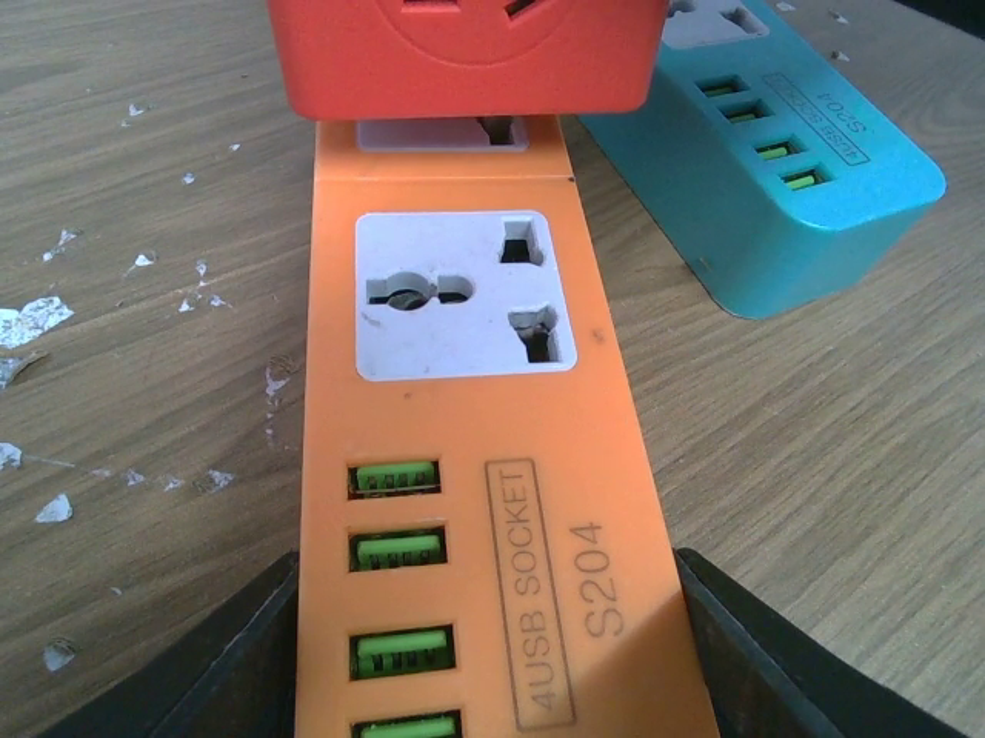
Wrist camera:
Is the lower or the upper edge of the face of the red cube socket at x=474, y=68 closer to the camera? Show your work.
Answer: Normal (right, down, forward): [0.08, 0.78, -0.62]
Result: upper
